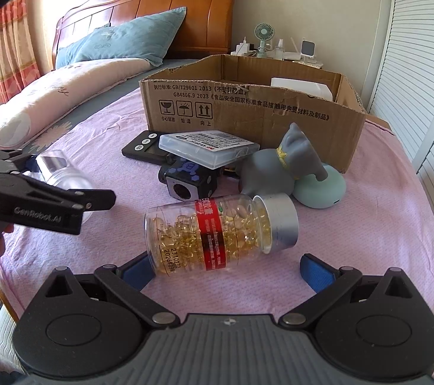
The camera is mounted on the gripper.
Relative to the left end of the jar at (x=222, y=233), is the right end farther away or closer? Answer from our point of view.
farther away

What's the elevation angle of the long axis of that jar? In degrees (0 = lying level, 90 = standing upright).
1°

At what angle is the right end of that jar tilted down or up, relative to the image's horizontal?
10° up

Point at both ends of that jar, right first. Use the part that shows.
(x=297, y=218) and (x=146, y=245)

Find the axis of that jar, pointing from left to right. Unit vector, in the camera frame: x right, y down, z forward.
[0.98, -0.15, 0.15]

